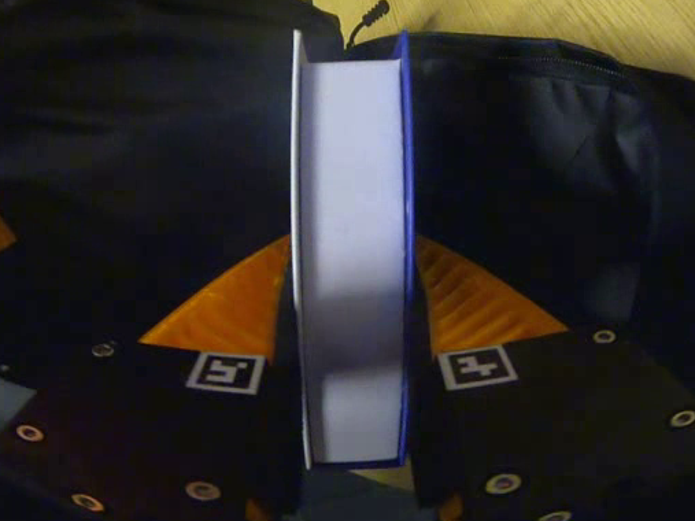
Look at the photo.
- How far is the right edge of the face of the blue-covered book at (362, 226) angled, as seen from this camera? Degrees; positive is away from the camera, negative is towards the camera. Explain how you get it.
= Normal (right, down, forward): x=0.02, y=0.21, z=-0.98
Result: 3
